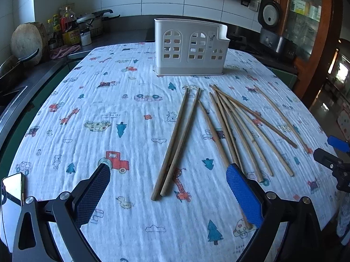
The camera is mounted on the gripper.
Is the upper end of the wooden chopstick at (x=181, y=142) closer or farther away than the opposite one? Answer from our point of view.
Farther away

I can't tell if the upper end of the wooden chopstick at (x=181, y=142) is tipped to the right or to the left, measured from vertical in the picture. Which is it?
To the right

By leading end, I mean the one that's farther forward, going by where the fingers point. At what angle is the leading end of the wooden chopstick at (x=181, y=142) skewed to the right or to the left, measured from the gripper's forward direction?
To the right by 22°

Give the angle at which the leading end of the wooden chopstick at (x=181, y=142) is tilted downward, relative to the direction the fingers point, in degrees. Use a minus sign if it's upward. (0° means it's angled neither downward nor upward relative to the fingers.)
-31

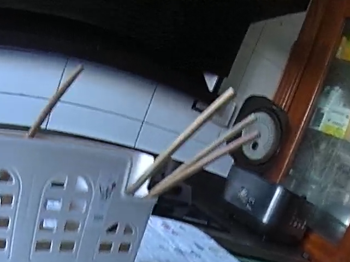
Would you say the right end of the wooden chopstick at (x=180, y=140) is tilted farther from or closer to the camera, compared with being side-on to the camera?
Closer to the camera

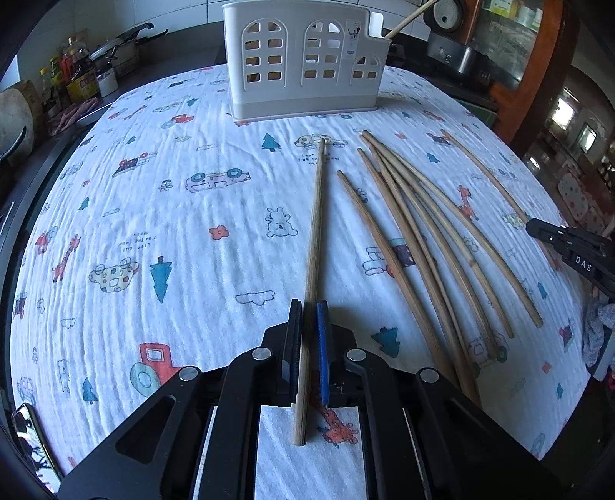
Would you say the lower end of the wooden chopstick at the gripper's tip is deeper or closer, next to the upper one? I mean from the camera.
Closer

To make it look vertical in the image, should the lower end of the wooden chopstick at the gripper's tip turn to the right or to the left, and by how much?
Turn it to the right by 5°

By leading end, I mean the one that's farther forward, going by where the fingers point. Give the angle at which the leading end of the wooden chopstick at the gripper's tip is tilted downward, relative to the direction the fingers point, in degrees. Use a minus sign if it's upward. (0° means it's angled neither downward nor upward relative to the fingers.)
-42

